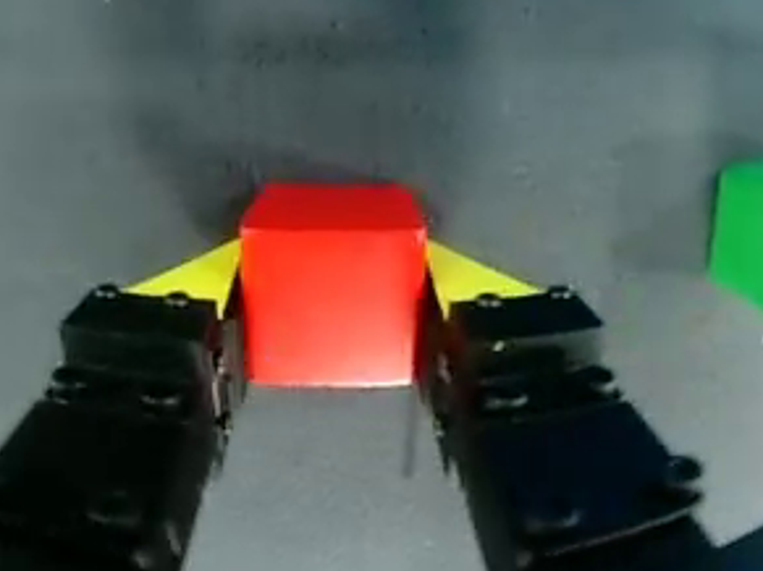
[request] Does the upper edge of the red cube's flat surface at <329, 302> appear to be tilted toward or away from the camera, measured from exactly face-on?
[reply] Toward the camera
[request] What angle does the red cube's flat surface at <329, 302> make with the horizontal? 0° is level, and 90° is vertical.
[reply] 2 deg
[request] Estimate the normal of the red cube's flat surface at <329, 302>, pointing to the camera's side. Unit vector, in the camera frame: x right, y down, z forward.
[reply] x=0.06, y=0.37, z=-0.93
